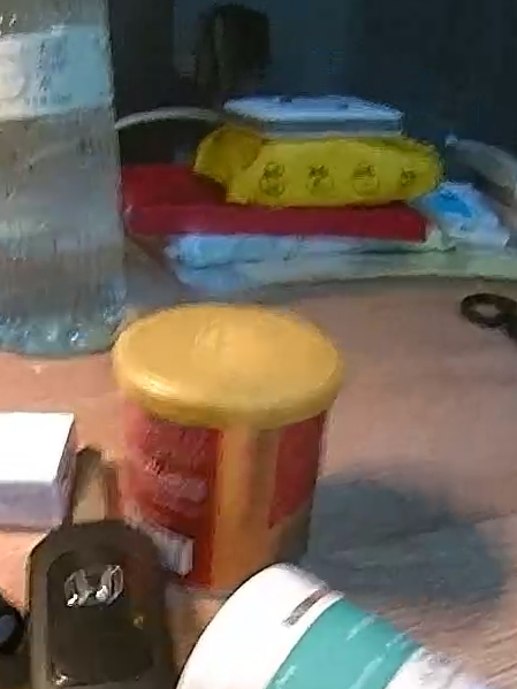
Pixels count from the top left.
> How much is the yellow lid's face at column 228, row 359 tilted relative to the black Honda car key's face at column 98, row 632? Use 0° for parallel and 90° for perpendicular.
2 degrees
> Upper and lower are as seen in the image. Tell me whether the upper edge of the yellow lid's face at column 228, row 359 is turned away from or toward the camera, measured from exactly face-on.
away
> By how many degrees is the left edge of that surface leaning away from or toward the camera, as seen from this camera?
6 degrees toward
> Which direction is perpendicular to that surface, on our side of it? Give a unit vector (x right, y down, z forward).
x=0.08, y=-0.88, z=-0.46
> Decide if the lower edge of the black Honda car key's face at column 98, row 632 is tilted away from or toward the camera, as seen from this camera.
toward
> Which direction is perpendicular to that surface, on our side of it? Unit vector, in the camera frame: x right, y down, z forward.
x=0.05, y=-0.88, z=-0.47
